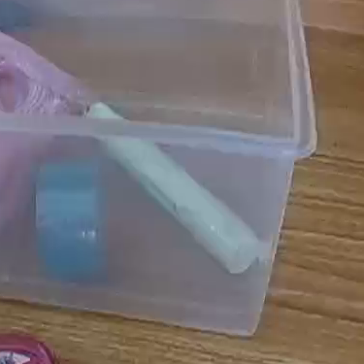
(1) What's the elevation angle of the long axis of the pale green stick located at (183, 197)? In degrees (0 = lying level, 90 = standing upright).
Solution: 47 degrees
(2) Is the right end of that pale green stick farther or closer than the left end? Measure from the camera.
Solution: Farther
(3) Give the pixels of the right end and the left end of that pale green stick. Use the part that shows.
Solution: (255, 265) and (109, 131)
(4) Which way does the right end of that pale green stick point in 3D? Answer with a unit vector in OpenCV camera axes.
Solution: x=0.68, y=0.63, z=0.38
